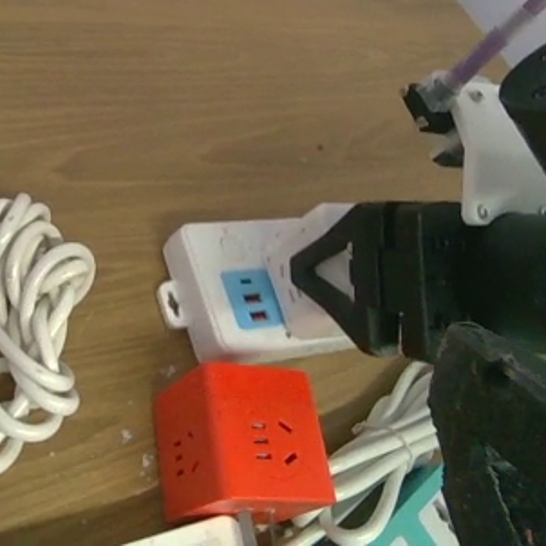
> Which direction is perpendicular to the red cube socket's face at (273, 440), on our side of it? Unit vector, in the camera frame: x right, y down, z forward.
x=0.53, y=-0.45, z=-0.72
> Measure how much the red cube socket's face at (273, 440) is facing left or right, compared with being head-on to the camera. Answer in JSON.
{"direction": "right", "degrees": 34}
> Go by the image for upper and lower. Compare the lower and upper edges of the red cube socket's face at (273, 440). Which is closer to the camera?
The lower edge
